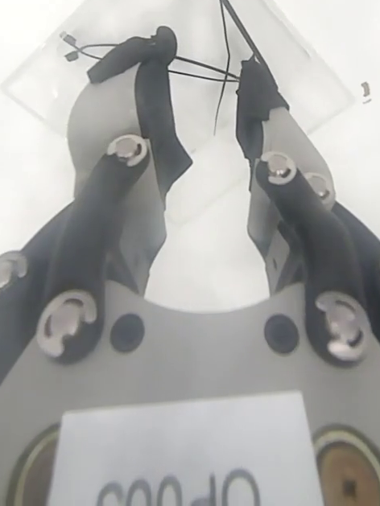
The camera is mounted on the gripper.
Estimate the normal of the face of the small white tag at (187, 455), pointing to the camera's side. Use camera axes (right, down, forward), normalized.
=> [-0.03, -0.57, -0.82]
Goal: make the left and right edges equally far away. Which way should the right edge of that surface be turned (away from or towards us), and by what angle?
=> Turn it 2° away from us
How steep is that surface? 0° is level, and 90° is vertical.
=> 84°
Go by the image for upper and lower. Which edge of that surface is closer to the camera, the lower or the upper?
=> Lower
